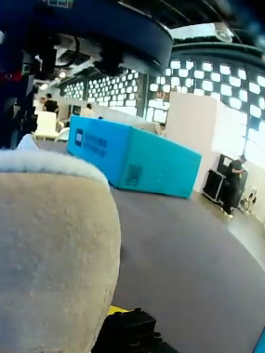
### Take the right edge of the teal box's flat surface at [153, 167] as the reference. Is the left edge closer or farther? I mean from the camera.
closer

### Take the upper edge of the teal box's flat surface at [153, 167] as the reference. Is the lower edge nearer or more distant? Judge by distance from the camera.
more distant

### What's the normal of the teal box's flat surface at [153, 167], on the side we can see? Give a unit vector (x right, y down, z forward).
[0.57, 0.35, -0.74]

